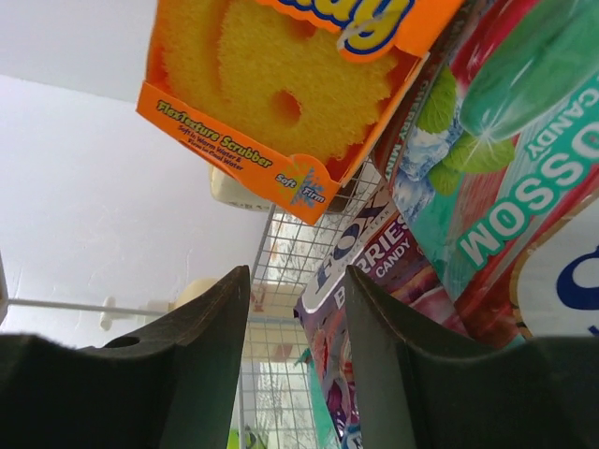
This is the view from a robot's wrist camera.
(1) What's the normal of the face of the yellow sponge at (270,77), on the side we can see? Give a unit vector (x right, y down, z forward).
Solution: [-0.25, 0.43, -0.87]
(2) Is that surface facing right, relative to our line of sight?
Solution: no
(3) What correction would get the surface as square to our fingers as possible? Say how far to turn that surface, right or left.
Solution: turn it 15° right
